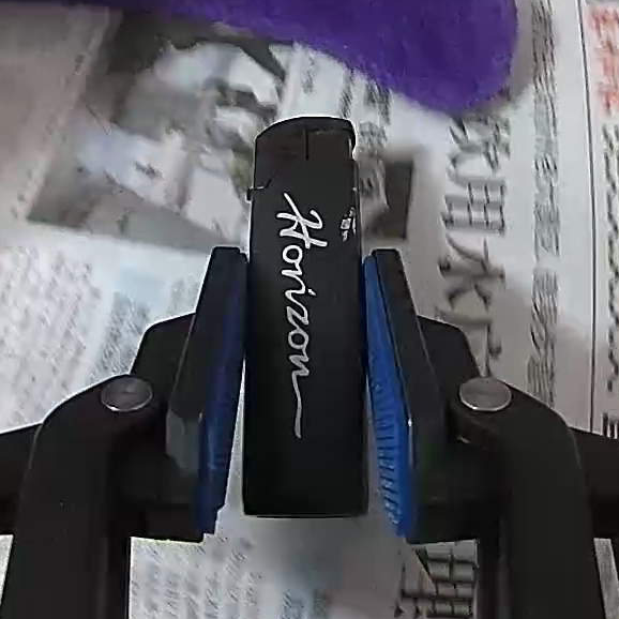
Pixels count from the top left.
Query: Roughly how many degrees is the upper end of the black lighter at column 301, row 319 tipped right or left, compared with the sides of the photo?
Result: 0 deg.
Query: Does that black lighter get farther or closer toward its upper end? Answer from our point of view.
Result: Farther.
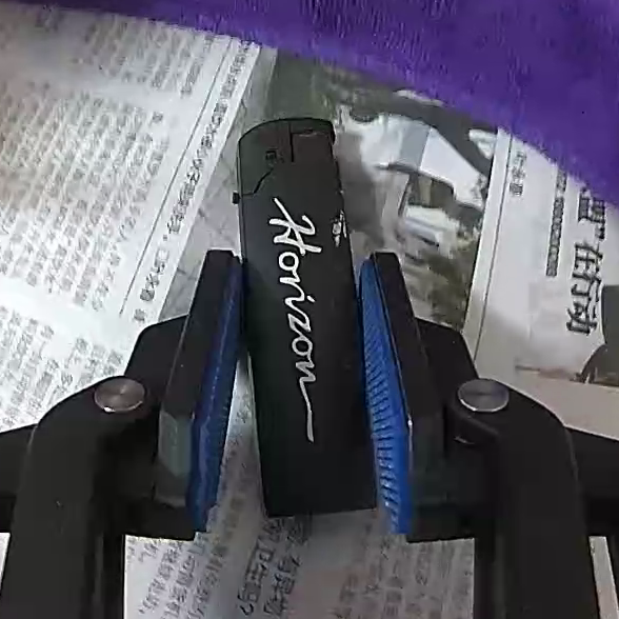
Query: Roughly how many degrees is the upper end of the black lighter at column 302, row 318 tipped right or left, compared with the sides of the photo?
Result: 6 deg left.
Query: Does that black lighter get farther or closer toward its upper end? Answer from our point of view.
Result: Farther.
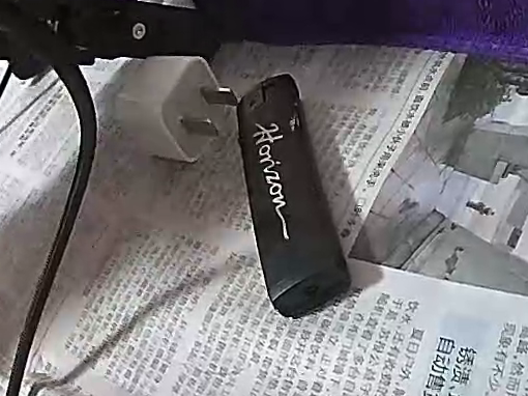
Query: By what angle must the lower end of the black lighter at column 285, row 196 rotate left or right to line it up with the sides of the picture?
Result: Turn it 14 deg left.
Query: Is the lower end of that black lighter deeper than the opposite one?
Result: No.
